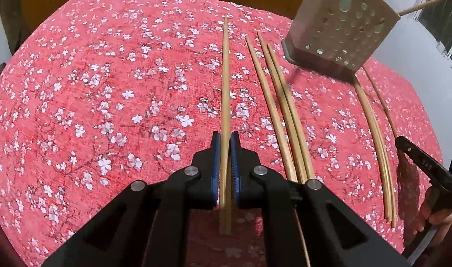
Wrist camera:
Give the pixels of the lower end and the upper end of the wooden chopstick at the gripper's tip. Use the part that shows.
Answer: x=225, y=234 and x=225, y=16
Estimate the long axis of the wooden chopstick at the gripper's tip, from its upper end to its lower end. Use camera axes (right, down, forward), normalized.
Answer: x=0.00, y=0.88, z=-0.47
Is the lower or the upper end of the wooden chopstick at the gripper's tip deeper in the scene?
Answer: The upper end
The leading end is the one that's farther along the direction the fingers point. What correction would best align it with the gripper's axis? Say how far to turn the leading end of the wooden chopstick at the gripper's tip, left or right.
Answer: 0 degrees
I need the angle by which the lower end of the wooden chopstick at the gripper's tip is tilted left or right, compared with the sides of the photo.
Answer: 0 degrees
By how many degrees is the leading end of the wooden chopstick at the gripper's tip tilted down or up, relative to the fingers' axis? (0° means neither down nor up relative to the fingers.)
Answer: Up by 34 degrees
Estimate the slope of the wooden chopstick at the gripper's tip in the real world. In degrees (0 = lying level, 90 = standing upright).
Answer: 2 degrees
